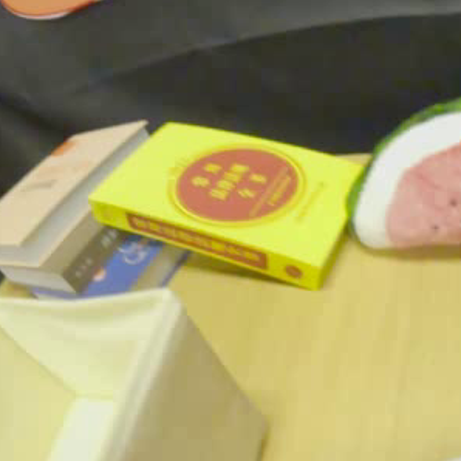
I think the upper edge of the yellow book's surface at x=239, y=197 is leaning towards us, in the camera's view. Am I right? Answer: no
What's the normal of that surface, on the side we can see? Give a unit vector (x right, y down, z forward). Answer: [-0.09, -0.67, -0.73]
